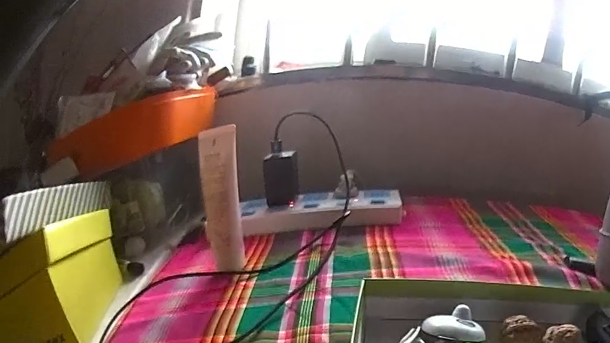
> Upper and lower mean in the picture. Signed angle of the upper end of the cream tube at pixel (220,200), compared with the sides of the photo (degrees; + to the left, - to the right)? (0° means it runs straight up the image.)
6
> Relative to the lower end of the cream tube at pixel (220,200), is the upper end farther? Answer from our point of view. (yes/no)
No
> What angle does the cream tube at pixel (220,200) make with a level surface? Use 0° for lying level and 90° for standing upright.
84 deg
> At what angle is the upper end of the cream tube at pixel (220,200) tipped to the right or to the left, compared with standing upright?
2 deg right
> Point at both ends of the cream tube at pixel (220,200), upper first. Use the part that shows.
(216,127) and (232,272)
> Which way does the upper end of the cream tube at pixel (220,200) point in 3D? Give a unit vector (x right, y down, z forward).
[-0.07, -0.99, -0.11]
